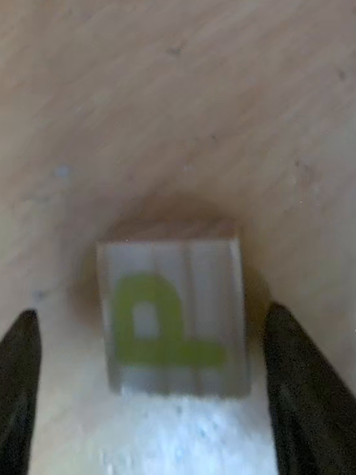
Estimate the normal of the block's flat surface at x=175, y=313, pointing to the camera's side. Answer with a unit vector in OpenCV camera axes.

x=-0.13, y=0.29, z=-0.95

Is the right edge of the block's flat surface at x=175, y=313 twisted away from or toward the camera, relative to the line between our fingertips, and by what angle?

toward the camera by 13°

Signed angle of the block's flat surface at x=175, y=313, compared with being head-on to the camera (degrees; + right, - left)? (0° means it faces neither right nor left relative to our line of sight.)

-9

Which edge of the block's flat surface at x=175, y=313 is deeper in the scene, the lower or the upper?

the lower edge

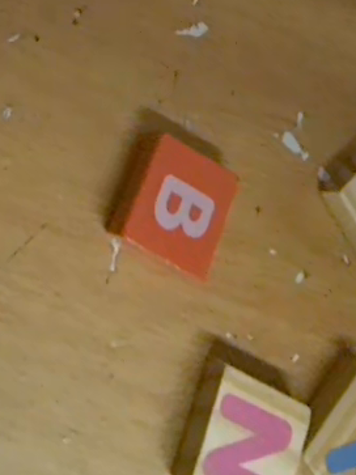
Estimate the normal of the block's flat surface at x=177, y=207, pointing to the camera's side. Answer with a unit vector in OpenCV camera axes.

x=0.37, y=0.07, z=-0.93

